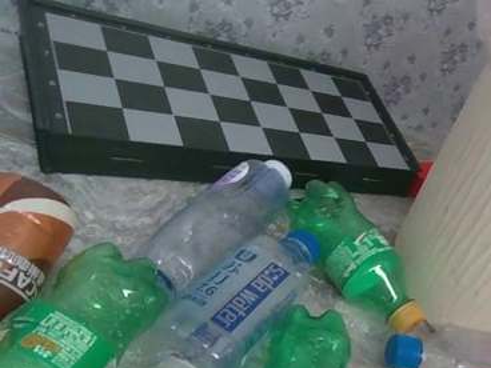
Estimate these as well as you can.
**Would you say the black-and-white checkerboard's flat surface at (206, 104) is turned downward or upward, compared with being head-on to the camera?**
Upward.

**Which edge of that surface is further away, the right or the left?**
The right edge.

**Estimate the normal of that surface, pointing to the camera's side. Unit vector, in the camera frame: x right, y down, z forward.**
(0.25, -0.74, -0.63)

